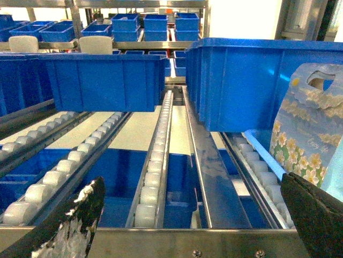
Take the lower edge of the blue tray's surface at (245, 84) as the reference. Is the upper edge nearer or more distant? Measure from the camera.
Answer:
Nearer
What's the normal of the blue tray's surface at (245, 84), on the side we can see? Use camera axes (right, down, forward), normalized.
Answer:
(-0.02, 0.37, -0.93)
